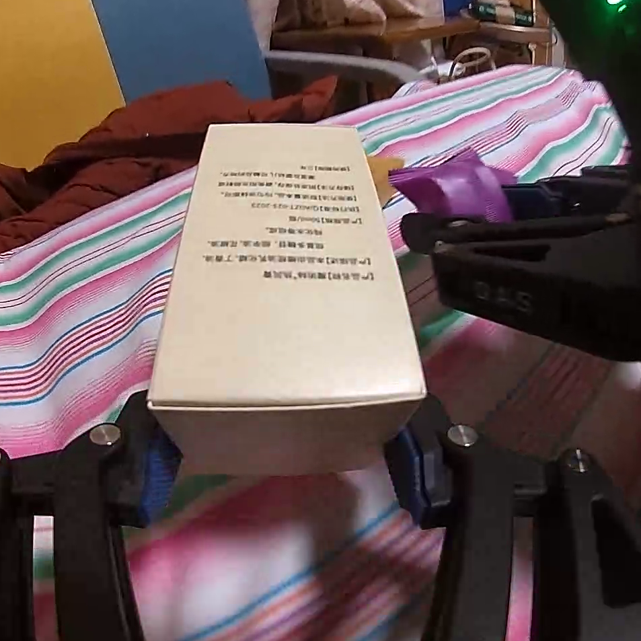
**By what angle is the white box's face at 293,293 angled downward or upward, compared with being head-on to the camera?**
upward by 37°

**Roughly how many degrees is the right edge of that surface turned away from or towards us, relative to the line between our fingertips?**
0°

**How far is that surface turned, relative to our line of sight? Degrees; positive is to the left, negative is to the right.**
-3

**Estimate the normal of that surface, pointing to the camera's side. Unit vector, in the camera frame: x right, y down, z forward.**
(0.09, -0.54, -0.83)

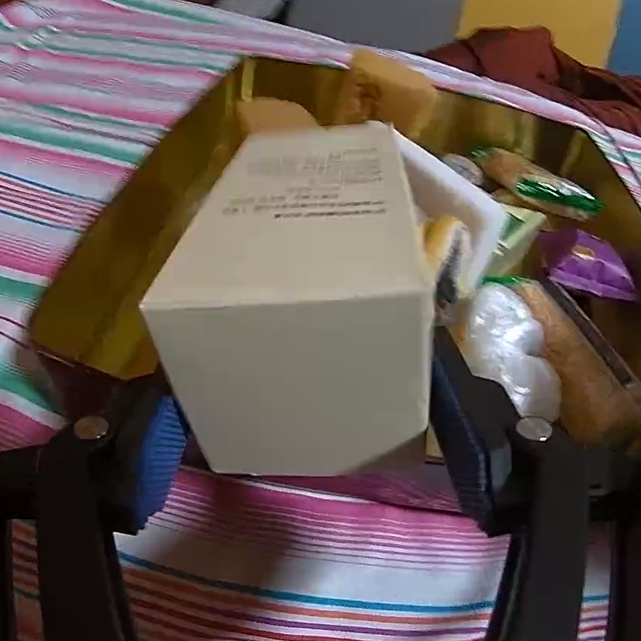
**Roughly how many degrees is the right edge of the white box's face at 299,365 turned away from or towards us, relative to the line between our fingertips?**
towards us by 2°

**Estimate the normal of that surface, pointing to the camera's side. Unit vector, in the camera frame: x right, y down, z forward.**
(-0.01, 0.61, -0.79)

